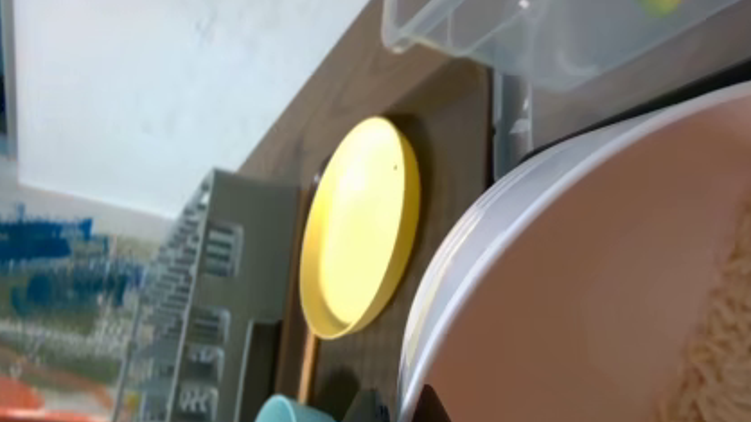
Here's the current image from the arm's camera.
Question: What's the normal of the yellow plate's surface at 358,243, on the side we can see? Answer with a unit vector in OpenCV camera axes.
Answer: (-0.86, -0.24, -0.46)

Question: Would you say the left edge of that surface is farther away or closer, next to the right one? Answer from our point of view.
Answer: Farther away

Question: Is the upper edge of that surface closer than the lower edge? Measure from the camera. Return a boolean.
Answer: False

